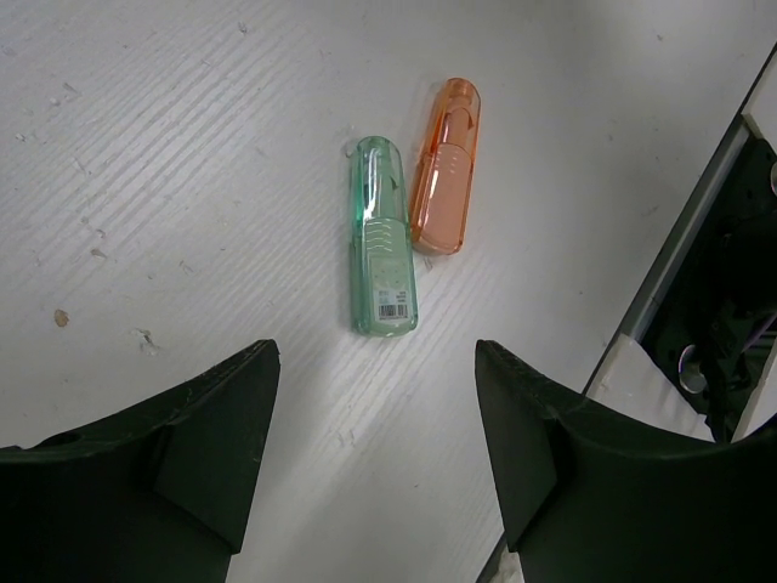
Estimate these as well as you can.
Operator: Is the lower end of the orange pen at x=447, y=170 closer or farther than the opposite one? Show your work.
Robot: Ends: lower x=431, y=254; upper x=464, y=79
Axis, upper to lower (right, down, forward): (-0.20, 0.96, -0.18)
Result: closer
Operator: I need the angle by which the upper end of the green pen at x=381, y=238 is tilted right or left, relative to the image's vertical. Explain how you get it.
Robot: Ends: upper x=375, y=136; lower x=386, y=336
Result: 3 degrees left
